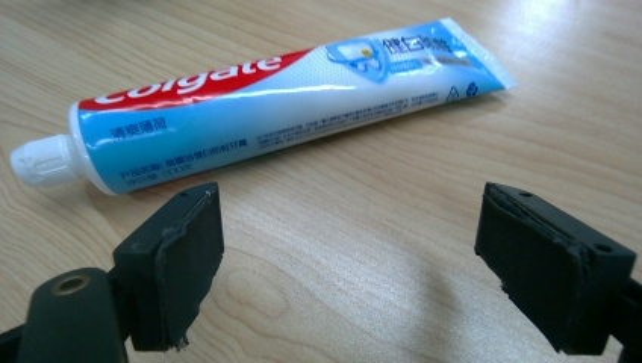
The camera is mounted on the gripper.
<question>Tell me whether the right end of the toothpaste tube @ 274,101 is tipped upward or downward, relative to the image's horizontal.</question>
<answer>upward</answer>
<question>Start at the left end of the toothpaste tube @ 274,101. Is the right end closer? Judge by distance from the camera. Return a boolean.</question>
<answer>false</answer>
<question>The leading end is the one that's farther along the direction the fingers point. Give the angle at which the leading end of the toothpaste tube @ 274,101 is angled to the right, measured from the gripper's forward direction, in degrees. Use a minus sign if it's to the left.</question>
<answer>67</answer>
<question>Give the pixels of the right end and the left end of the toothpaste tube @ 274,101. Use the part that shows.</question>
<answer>509,40 and 14,170</answer>
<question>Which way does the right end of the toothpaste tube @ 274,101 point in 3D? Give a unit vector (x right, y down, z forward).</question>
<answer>(0.90, -0.32, 0.31)</answer>
